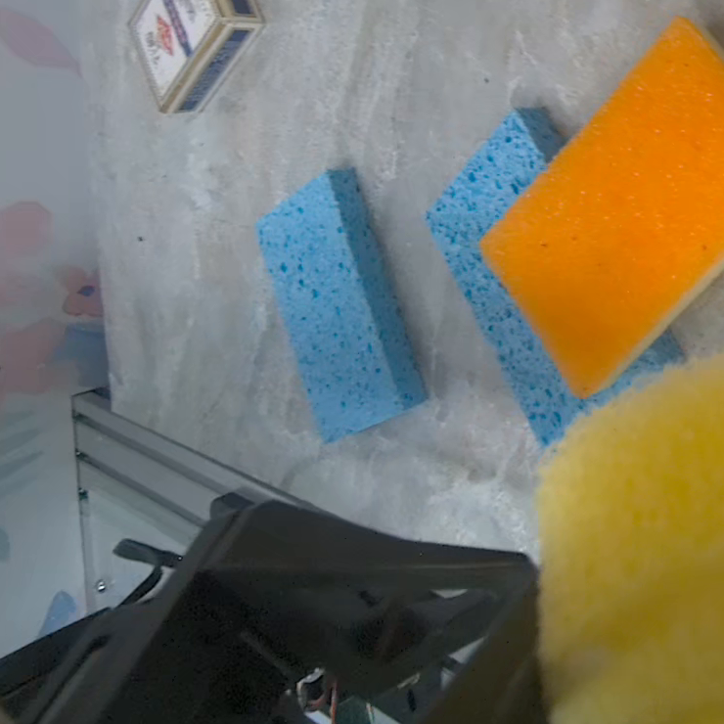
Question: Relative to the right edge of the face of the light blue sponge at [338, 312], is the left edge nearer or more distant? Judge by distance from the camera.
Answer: more distant

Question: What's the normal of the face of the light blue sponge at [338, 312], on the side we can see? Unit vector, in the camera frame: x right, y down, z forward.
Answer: (-0.83, 0.25, -0.50)

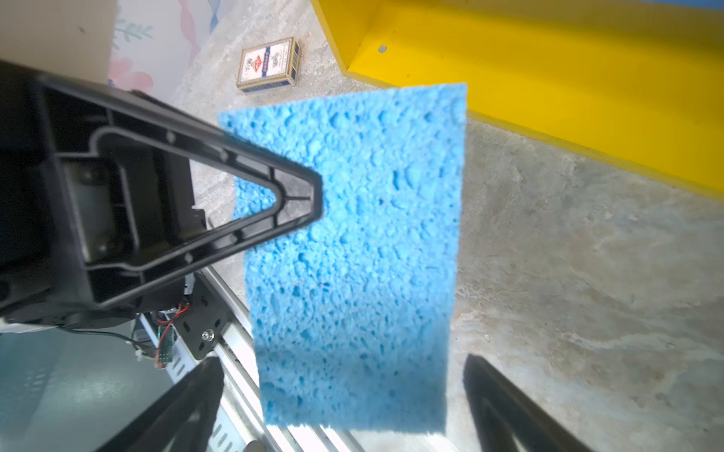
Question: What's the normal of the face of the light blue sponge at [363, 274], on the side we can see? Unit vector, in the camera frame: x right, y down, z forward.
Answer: (-0.02, 0.22, -0.98)

